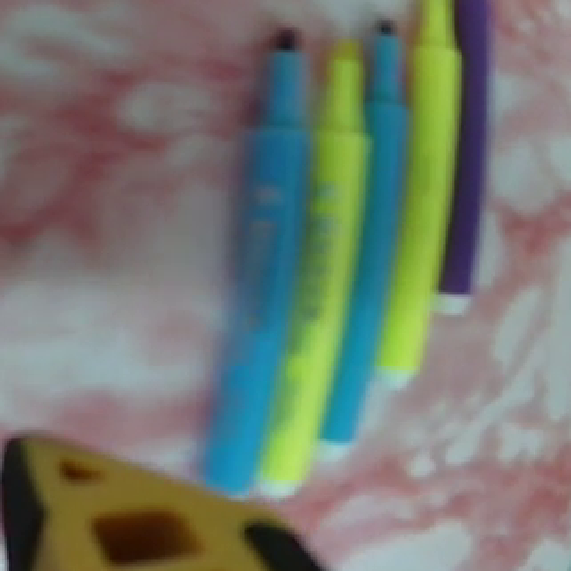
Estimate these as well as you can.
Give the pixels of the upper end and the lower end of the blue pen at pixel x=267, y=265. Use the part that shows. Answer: x=284, y=32 and x=222, y=492
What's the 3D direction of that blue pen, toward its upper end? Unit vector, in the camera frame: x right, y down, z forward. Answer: (0.12, -0.99, -0.09)
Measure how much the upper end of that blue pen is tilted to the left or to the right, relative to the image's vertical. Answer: Right by 8°.
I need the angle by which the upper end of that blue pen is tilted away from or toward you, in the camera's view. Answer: Toward by 4°.
